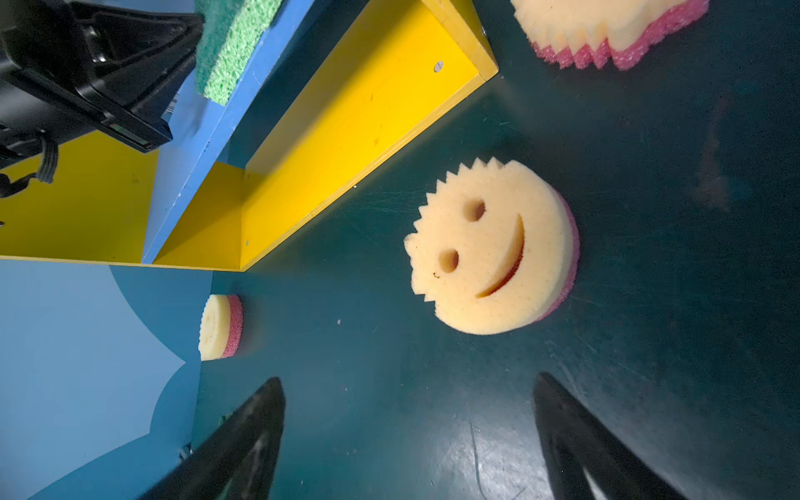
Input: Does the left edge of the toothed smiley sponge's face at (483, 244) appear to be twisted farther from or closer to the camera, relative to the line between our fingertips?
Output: farther from the camera
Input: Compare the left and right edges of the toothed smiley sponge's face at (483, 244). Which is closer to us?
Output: the right edge
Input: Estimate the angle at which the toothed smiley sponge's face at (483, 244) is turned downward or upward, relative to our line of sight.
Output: upward by 8°
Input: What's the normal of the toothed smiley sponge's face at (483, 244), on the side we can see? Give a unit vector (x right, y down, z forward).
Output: x=-0.67, y=-0.11, z=-0.73
